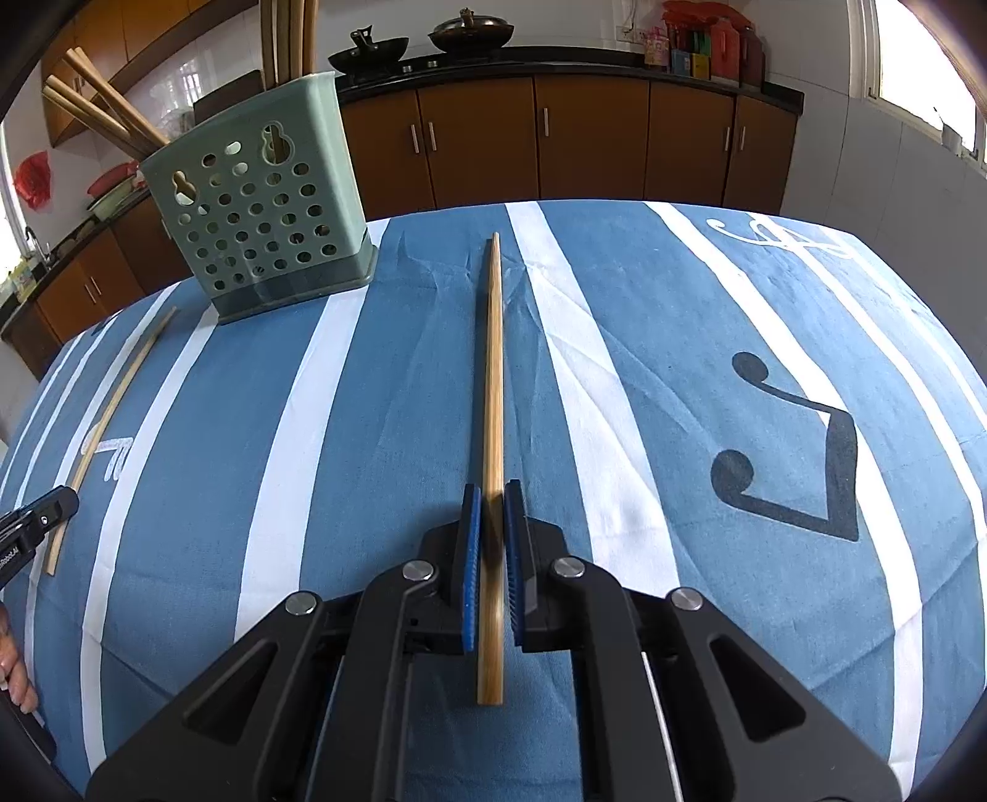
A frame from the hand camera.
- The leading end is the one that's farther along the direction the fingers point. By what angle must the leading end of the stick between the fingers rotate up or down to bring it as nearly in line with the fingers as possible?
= turn it down by 33°
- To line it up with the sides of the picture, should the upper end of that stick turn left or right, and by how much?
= turn it left by 1°
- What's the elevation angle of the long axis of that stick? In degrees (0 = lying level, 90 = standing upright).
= 2°
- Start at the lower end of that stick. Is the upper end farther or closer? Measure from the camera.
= farther
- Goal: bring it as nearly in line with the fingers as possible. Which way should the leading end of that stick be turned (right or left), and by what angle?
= turn it left by 1°
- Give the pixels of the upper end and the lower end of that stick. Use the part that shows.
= column 495, row 232 and column 490, row 704
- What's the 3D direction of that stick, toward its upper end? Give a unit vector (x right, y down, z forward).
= (0.01, -0.74, 0.67)
